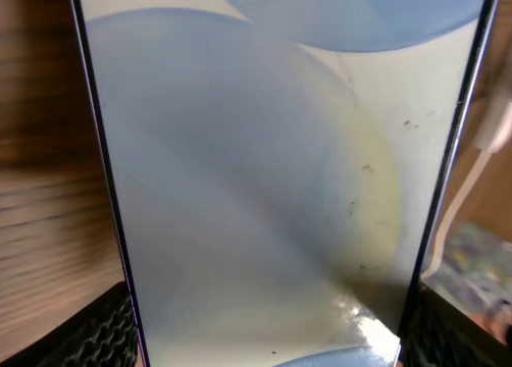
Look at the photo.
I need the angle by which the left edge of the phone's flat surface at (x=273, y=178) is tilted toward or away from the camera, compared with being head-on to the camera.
3° toward.
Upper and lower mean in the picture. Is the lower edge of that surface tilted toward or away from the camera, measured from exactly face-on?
Away.
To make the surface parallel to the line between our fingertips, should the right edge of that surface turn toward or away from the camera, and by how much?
0°.
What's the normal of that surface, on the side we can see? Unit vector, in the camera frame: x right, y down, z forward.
(0.00, 0.39, -0.92)
